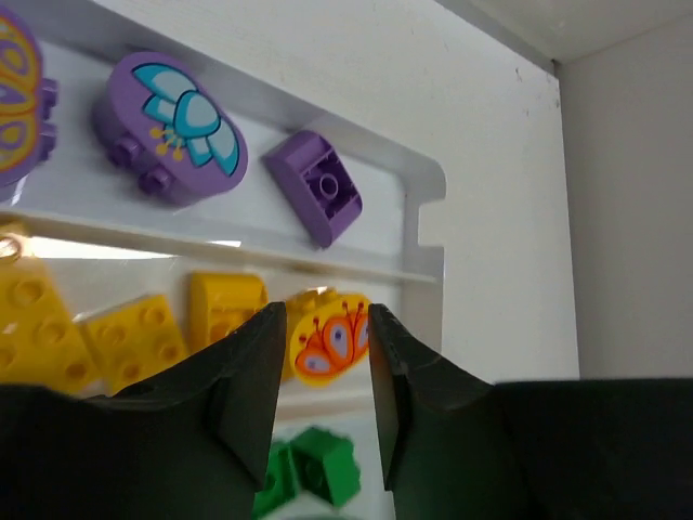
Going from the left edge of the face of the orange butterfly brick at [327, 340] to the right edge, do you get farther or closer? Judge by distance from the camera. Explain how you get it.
Normal (right, down, forward): x=0.66, y=-0.06, z=-0.75
Result: Farther

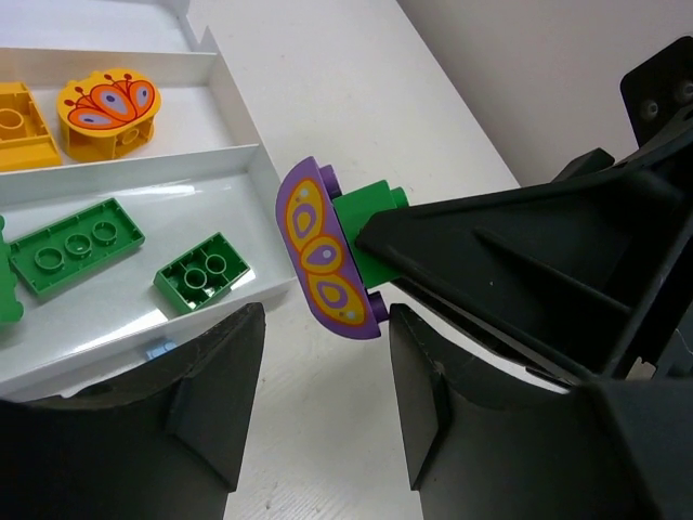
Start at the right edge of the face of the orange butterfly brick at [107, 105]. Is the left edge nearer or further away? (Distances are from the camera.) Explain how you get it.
Normal (right, down, forward): x=0.51, y=-0.36, z=-0.78
Result: Nearer

